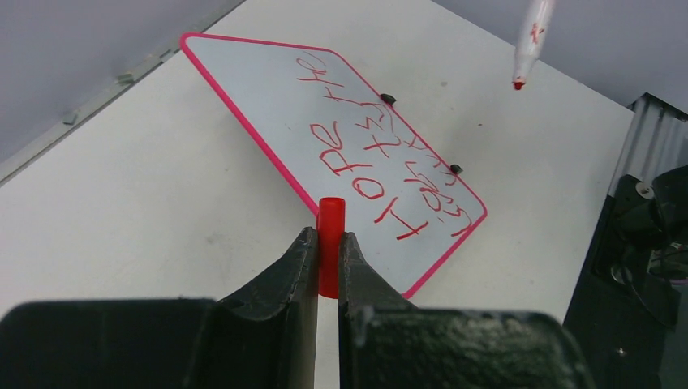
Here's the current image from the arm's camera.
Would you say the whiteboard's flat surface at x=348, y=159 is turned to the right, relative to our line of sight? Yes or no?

yes

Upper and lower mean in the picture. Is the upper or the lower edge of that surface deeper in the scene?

the upper edge

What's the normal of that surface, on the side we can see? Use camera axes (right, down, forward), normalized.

x=0.51, y=-0.63, z=-0.58

